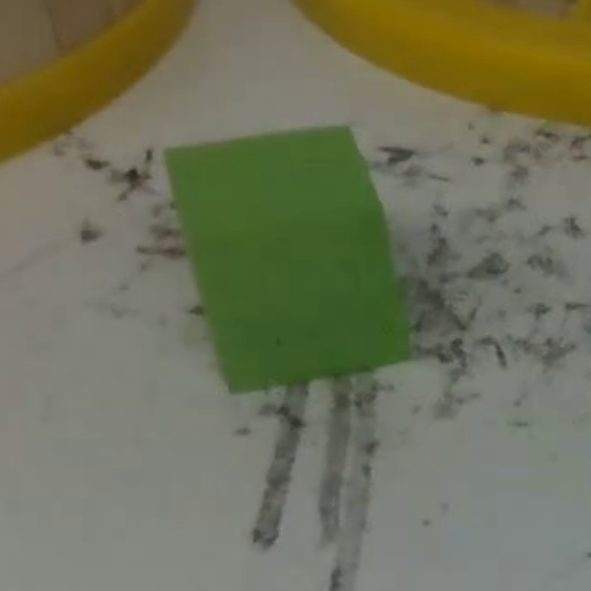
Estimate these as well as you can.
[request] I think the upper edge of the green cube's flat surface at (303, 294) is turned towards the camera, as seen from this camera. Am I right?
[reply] yes
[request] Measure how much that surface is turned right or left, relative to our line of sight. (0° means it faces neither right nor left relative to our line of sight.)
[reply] right by 7 degrees
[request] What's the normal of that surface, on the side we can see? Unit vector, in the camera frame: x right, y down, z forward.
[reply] [0.11, 0.51, -0.86]
